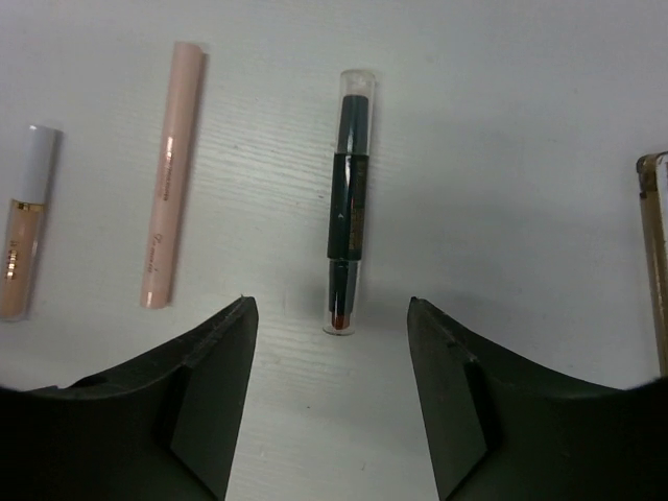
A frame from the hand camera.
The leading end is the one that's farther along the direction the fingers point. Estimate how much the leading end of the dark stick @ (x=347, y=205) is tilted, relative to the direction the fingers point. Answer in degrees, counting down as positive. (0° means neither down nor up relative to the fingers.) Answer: -47
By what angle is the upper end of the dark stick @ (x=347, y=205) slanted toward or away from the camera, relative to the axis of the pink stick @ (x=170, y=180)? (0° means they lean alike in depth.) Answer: toward by 1°
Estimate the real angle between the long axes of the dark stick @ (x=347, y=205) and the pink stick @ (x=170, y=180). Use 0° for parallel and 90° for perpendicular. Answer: 6°
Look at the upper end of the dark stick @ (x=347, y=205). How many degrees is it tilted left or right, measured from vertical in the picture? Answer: right by 4°
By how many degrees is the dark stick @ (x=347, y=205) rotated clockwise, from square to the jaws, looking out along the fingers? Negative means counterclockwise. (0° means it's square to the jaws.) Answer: 6
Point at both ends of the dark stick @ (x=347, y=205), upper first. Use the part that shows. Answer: (x=357, y=70) and (x=339, y=334)
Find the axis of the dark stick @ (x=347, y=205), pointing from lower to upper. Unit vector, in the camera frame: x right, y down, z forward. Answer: x=0.07, y=-0.99, z=-0.11
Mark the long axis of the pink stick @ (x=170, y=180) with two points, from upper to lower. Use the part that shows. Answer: (x=190, y=44) and (x=153, y=308)
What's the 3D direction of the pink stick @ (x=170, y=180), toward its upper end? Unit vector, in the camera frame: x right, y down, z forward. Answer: x=0.18, y=-0.98, z=-0.11
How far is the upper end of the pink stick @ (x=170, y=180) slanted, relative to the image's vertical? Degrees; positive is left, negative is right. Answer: -8
